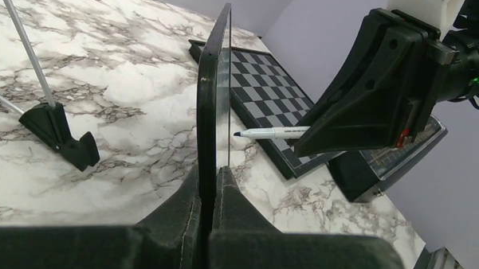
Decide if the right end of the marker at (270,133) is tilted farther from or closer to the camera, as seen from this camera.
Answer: farther from the camera
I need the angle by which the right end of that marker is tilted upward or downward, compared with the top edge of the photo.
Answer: 1 deg upward
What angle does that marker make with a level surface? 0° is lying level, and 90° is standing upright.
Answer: 25 deg
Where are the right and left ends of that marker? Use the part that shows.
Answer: (309,132) and (233,134)
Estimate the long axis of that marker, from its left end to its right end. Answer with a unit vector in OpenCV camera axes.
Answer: x=0.95, y=-0.02, z=0.32
